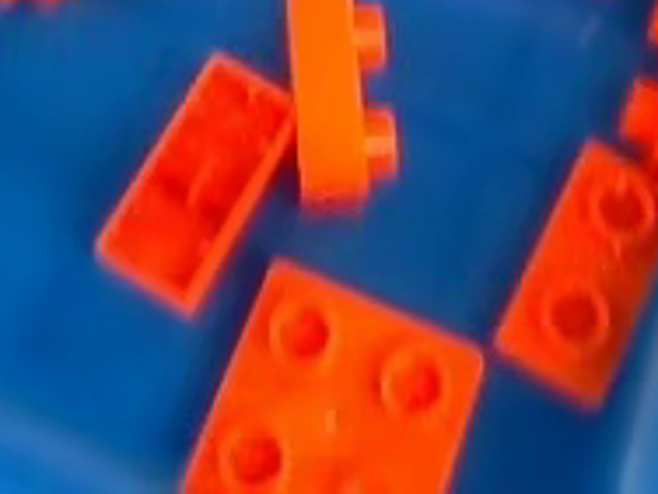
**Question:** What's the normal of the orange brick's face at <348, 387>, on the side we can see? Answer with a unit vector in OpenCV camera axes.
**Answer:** [0.03, -0.27, -0.96]

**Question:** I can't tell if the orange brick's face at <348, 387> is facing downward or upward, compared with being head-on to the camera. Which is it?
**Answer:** Upward.

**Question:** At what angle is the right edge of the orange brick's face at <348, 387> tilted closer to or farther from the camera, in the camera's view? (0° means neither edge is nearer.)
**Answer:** 2 deg farther from the camera.

